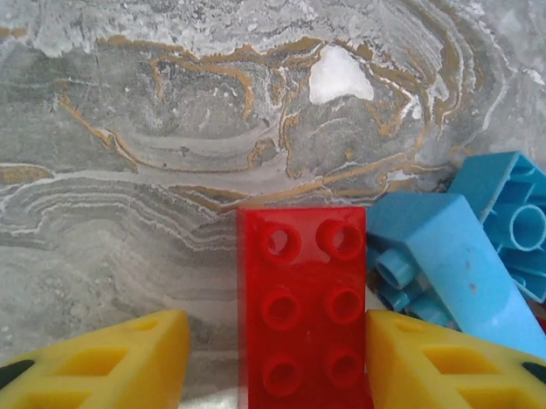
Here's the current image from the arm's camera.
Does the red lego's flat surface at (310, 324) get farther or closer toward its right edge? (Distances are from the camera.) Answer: farther
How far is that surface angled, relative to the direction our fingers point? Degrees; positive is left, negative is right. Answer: -12
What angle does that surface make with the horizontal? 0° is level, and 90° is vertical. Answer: 3°
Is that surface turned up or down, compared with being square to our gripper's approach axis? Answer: up
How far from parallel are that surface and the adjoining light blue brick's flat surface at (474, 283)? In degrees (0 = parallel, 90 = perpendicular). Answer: 3°
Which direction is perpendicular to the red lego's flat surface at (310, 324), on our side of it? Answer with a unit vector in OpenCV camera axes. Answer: x=0.17, y=0.03, z=-0.98
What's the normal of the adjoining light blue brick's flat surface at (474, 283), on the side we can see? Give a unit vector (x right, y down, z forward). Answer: x=0.18, y=0.08, z=-0.98
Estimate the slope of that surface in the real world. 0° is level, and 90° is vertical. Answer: 3°
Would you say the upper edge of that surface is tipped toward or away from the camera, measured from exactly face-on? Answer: toward the camera
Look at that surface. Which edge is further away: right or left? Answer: the right edge
